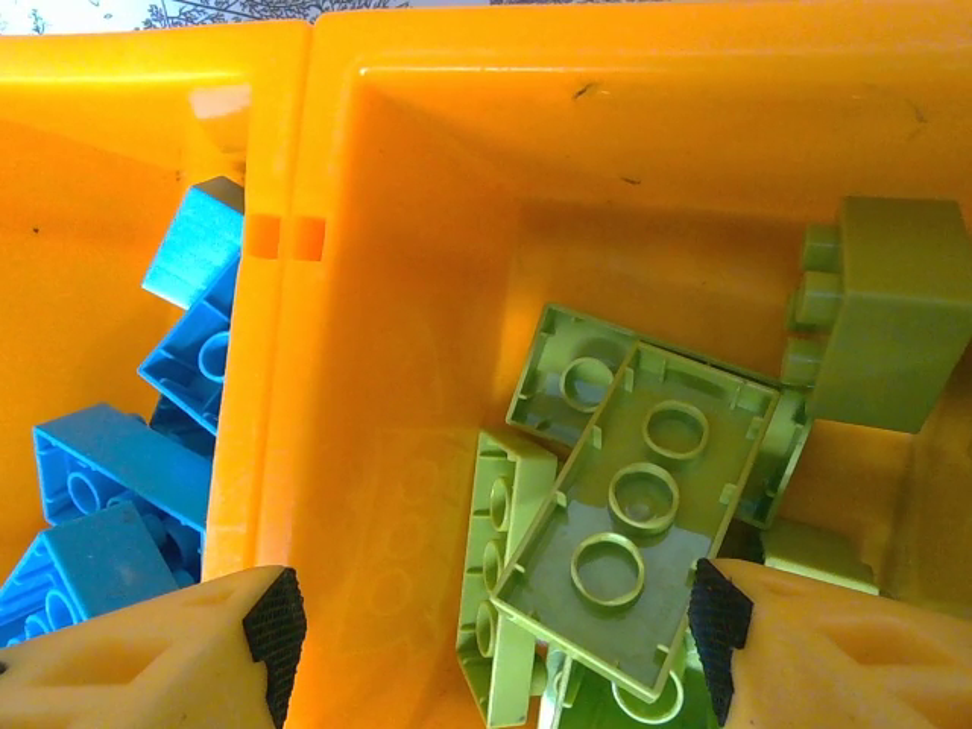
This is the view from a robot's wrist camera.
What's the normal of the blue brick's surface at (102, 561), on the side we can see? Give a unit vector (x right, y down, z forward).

x=0.53, y=-0.67, z=-0.52

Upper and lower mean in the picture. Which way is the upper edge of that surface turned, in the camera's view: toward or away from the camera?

away from the camera

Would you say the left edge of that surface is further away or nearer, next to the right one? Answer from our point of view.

nearer

